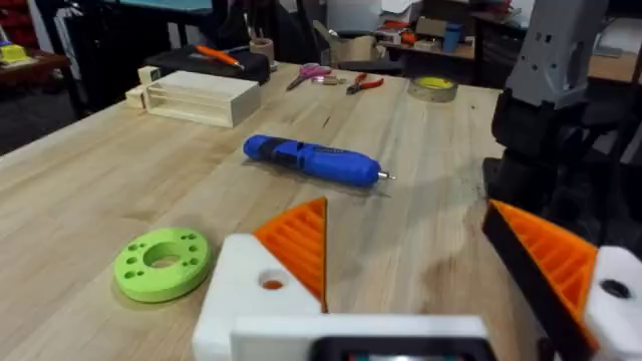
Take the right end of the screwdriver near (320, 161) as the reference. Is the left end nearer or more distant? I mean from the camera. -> More distant.
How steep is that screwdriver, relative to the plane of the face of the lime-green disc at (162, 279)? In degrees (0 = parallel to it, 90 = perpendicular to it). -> 1 degree.
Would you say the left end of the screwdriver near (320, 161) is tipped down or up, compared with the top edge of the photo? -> Up.
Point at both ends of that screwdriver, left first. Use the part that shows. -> (244, 141) and (395, 180)
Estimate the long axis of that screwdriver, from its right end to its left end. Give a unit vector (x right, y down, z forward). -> (-0.90, -0.25, 0.35)
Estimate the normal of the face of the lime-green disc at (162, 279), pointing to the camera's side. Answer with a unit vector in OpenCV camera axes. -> (0.03, -0.83, -0.55)
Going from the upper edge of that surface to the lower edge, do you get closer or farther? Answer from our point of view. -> Closer.
